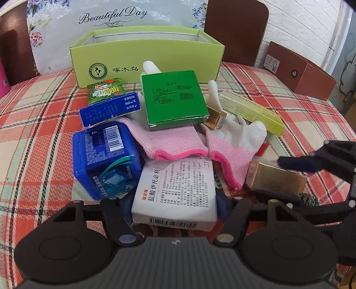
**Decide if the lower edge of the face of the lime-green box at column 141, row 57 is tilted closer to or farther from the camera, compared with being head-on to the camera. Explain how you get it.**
Normal (right, down, forward): [0.18, 0.79, -0.59]
Result: Farther

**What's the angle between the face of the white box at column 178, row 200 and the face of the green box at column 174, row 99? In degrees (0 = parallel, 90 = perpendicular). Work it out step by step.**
Normal (right, down, forward): [0.11, -0.73, -0.67]
Other normal: [0.13, -0.27, -0.95]
Result: 32°

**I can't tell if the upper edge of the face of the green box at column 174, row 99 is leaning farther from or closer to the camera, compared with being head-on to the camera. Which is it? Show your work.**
Normal (right, down, forward): [0.13, -0.27, -0.95]
Result: Farther

